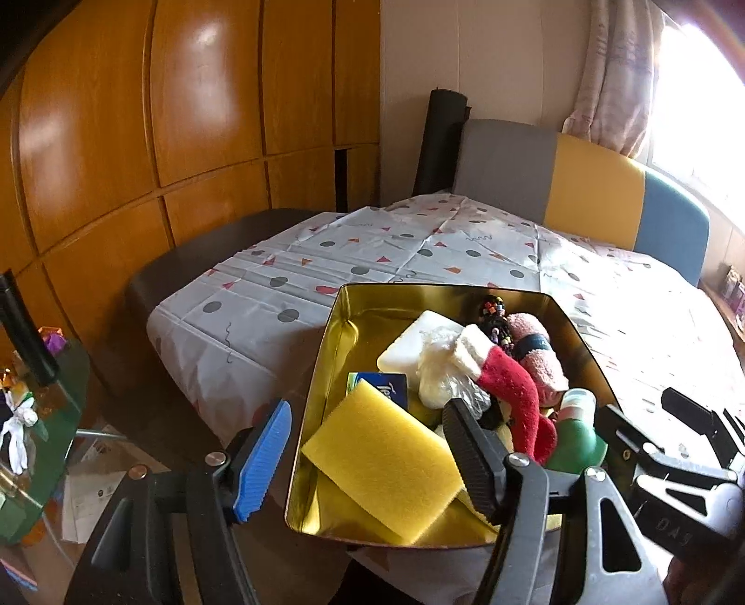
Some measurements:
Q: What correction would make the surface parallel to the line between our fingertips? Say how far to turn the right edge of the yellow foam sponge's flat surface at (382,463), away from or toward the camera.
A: Turn it 12 deg away from the camera
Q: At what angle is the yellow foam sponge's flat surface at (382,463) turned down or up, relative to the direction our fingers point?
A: 42 deg up
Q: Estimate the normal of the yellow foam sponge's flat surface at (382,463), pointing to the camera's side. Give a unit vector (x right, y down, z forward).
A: x=-0.17, y=-0.51, z=-0.84
